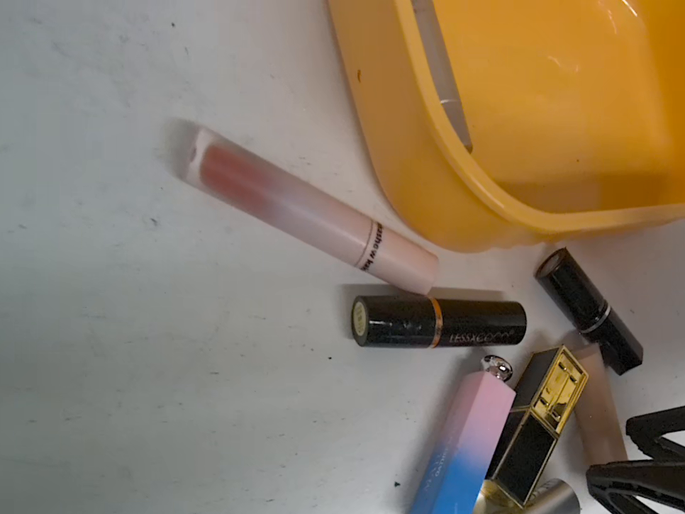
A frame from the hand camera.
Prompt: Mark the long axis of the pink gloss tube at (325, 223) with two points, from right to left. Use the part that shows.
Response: (434, 281) and (190, 152)

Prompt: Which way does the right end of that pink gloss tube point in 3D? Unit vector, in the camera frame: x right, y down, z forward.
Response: (0.91, 0.40, 0.14)

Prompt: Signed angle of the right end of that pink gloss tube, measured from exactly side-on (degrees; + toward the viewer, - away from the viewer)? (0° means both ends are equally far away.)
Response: -6

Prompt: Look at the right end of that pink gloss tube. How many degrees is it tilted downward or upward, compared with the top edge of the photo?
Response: down by 28 deg

